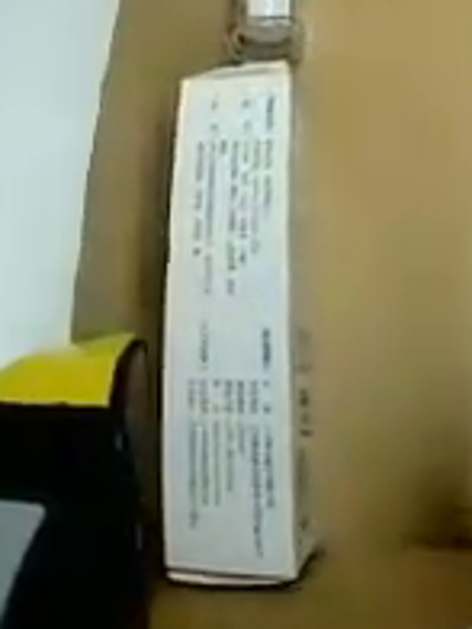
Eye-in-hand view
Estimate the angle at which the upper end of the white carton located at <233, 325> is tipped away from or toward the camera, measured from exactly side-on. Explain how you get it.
Ends: upper <236, 63>; lower <244, 583>
Axis, lower to upper (right, down, forward): [0.00, -0.99, 0.17]
Result: Away by 10°

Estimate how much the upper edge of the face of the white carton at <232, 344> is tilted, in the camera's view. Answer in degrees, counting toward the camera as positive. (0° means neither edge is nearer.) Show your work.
Normal (right, down, forward): [-0.23, -0.17, -0.96]
Result: -7

